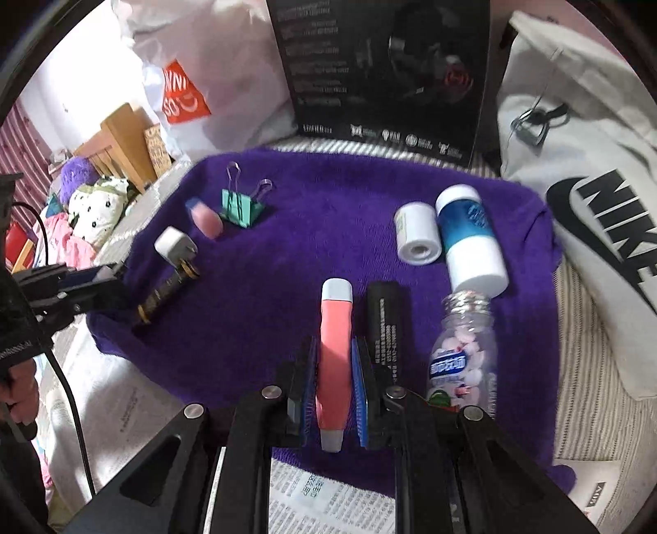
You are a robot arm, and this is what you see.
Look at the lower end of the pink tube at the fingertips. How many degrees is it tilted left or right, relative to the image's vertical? Left by 2°
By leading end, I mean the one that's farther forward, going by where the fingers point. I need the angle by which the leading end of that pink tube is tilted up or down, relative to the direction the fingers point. Up by 49°
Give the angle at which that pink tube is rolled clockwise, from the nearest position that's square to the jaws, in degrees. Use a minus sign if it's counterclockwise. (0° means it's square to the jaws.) 3
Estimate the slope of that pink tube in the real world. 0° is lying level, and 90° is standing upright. 3°
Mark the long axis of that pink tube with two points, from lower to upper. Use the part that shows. <331, 451> and <338, 278>
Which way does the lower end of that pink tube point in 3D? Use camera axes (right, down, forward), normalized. [-0.05, 0.87, -0.49]
